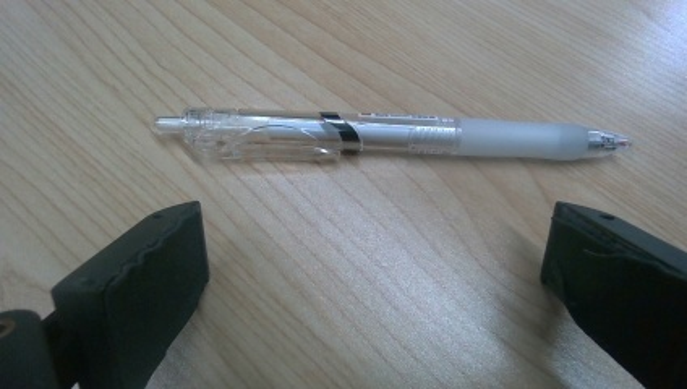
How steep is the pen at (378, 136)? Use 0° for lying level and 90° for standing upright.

2°

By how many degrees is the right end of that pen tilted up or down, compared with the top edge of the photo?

0°

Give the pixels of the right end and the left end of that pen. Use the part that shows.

(631, 139) and (155, 135)

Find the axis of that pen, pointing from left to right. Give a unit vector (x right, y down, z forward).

[1.00, 0.01, -0.04]

